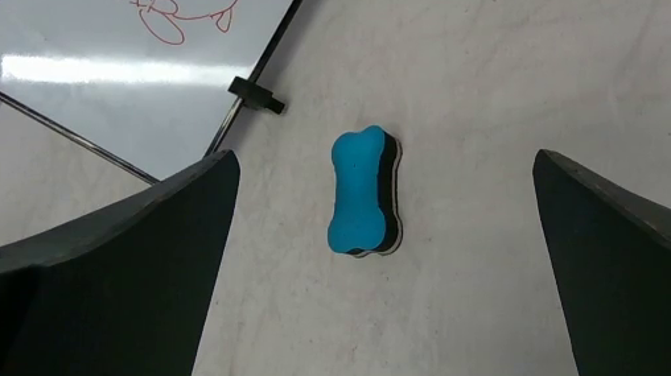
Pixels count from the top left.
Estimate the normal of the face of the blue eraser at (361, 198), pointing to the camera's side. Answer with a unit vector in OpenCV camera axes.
x=-0.59, y=-0.28, z=-0.76
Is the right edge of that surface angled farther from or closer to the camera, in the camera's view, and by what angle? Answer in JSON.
{"direction": "closer", "degrees": 35}
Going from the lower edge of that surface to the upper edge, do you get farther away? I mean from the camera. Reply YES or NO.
YES
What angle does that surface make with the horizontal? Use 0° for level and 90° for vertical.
2 degrees
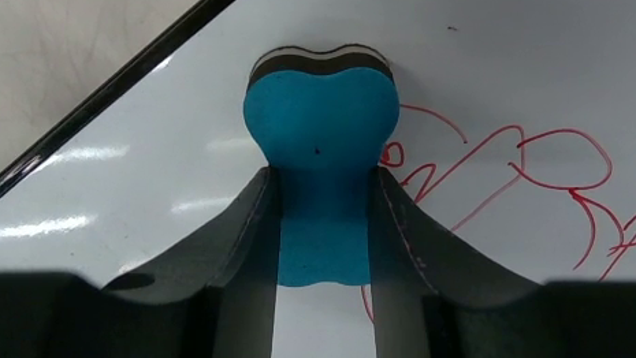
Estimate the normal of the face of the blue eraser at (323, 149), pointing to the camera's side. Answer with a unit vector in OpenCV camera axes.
x=0.06, y=0.57, z=-0.82
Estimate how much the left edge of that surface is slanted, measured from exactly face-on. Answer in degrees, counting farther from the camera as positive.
-5
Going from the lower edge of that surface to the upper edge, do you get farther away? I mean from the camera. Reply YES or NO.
NO
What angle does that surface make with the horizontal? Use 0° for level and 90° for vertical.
40 degrees
